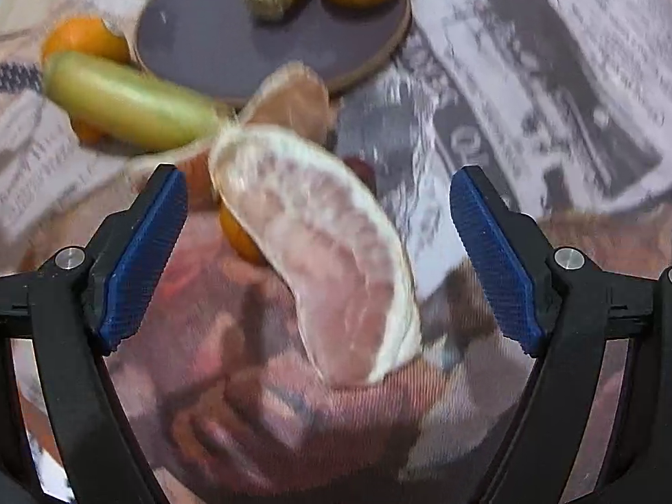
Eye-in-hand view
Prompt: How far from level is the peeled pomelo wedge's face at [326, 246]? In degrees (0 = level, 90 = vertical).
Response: 17 deg

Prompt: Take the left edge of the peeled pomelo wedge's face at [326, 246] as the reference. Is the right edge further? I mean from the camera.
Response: yes

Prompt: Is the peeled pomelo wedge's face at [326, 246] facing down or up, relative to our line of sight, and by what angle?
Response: 11 deg up

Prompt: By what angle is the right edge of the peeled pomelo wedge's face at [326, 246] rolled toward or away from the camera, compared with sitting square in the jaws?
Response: 7 deg away

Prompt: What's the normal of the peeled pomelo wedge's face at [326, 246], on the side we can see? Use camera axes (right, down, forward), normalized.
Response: [0.17, -0.18, -0.97]

